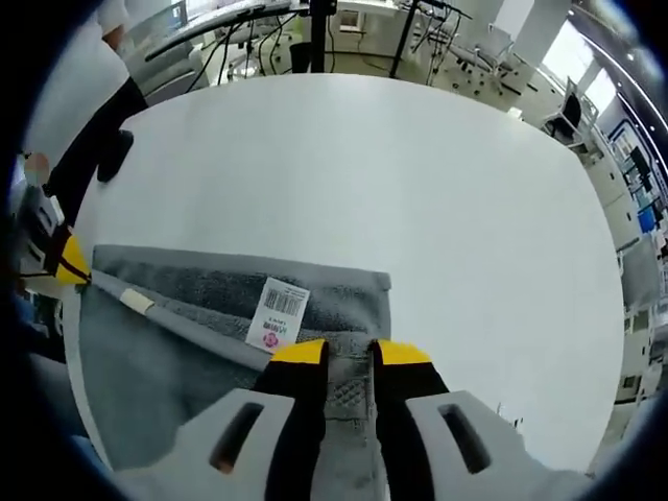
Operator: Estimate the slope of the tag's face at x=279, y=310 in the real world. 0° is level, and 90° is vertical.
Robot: 4°
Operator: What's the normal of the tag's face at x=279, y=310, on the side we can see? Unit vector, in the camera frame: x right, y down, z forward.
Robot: x=0.09, y=-0.37, z=-0.92
